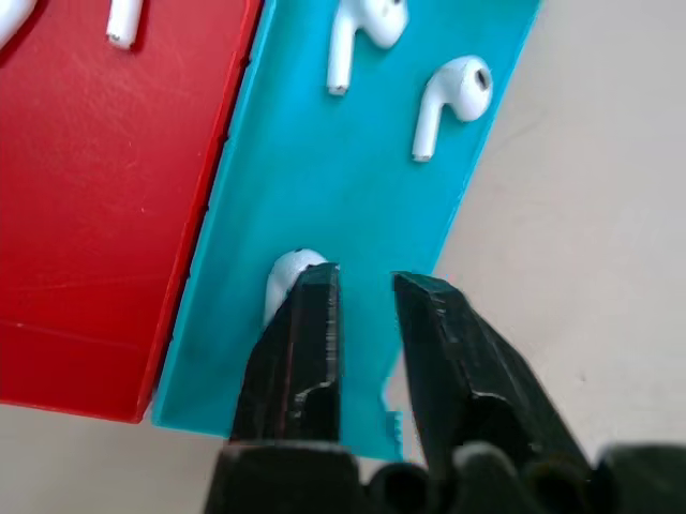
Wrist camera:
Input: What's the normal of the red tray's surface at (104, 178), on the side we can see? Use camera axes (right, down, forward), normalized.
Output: (0.24, 0.26, -0.93)
